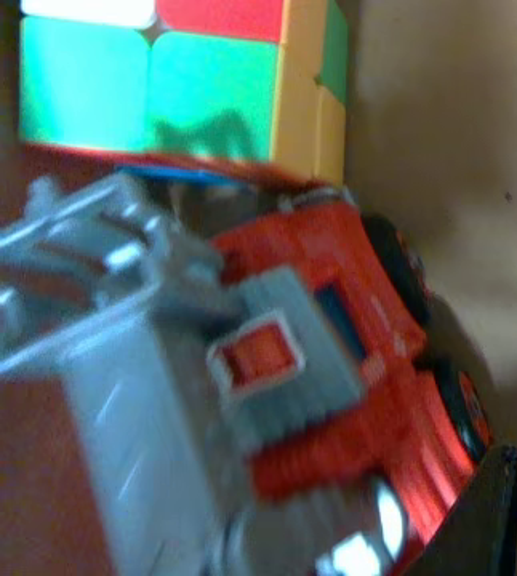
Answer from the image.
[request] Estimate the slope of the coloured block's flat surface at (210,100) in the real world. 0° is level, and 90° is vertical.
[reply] 2 degrees
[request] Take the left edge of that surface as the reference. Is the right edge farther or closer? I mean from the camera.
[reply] closer
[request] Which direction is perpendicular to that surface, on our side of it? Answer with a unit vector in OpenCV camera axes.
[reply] (-0.35, 0.06, -0.94)
